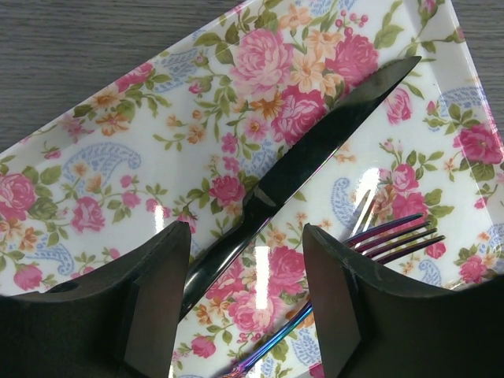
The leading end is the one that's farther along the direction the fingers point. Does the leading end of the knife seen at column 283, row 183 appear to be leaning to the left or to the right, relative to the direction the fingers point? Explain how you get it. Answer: Ends: upper column 408, row 48; lower column 169, row 308
Axis, lower to upper (right, down, forward): x=0.67, y=-0.74, z=-0.11
Fingers: x=-0.01, y=-0.77, z=0.64
Result: Right
